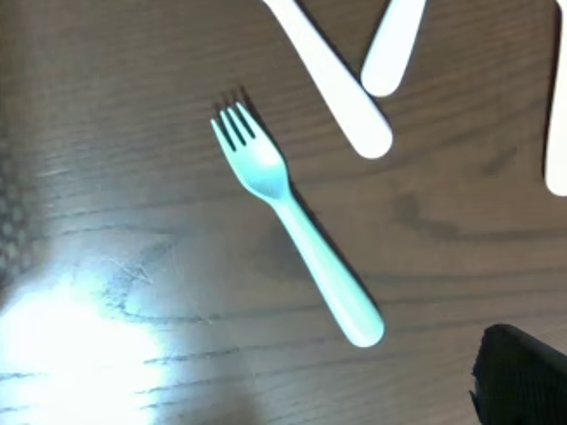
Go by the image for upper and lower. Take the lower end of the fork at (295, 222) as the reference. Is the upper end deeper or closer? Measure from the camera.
closer
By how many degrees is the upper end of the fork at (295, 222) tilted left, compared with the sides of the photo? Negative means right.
34
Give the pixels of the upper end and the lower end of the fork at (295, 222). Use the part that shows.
(221, 110) and (375, 343)
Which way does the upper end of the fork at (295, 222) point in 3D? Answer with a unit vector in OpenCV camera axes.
(-0.52, -0.79, -0.32)
